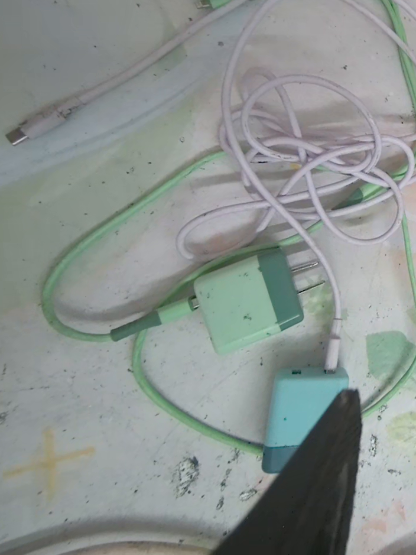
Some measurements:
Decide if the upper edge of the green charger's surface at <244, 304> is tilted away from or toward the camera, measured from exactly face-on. toward the camera
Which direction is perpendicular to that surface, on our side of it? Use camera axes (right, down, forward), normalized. (-0.18, 0.11, -0.98)
